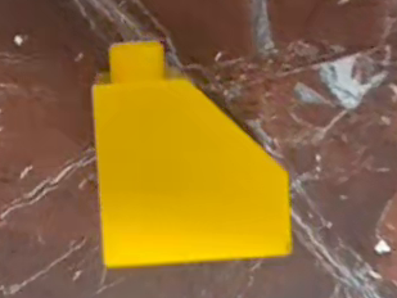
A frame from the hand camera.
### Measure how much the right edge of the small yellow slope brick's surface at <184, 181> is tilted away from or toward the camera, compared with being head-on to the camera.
away from the camera by 4°

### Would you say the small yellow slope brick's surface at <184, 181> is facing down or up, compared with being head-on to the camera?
down

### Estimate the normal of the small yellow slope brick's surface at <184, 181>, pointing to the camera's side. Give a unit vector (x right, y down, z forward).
[0.09, 0.15, -0.98]

